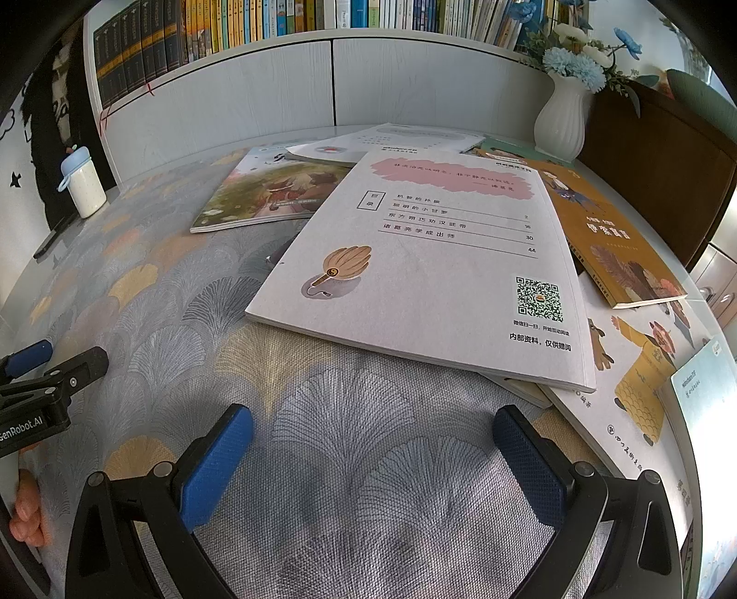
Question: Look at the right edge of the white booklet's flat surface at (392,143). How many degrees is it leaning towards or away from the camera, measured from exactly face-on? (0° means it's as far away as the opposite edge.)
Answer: 5 degrees towards

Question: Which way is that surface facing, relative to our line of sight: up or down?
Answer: Up

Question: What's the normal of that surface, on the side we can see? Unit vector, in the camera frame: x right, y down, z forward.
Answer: x=-0.06, y=-0.71, z=-0.70

